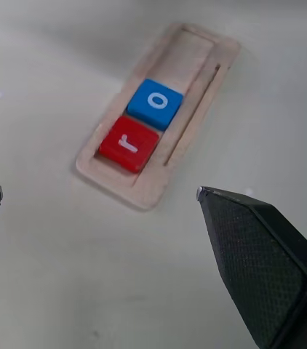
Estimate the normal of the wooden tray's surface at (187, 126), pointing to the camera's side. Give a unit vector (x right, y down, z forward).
x=0.24, y=-0.40, z=-0.88
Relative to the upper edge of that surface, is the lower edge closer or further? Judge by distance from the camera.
Closer
